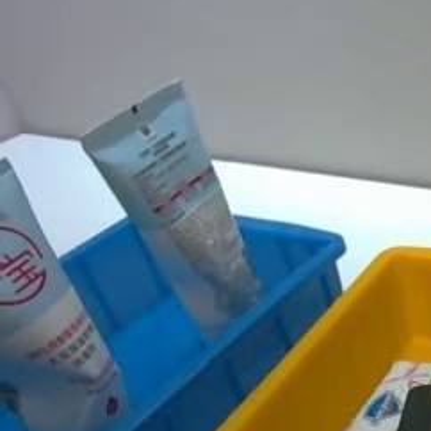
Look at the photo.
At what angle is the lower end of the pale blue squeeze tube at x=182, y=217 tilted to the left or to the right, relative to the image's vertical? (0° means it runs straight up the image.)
26° to the right
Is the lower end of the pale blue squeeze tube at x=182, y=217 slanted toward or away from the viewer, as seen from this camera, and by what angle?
18° away from the viewer
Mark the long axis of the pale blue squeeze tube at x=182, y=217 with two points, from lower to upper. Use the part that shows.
x=236, y=327 and x=123, y=94
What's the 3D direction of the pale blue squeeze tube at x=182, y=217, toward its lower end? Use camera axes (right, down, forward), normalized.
x=0.34, y=0.88, z=0.31
